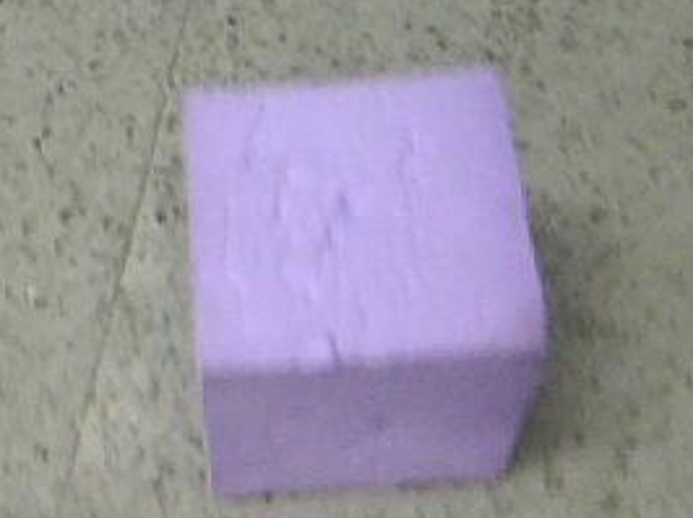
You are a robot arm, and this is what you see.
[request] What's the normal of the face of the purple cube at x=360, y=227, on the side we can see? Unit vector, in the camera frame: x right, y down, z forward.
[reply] (0.06, -0.52, -0.85)
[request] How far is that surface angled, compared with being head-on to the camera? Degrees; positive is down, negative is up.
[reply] -33
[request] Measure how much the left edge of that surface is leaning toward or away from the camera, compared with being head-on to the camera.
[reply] 5 deg toward.
